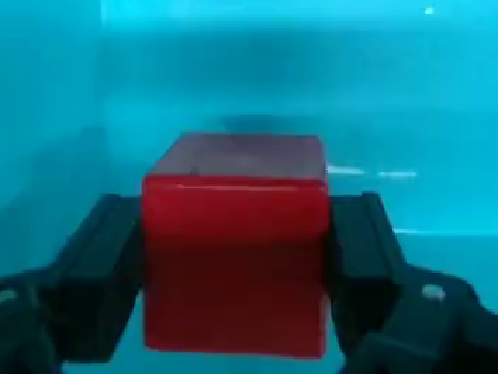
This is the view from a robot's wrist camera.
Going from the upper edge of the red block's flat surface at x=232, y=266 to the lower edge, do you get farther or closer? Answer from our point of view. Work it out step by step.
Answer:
Normal (right, down, forward): x=-0.11, y=0.38, z=-0.92
Result: farther
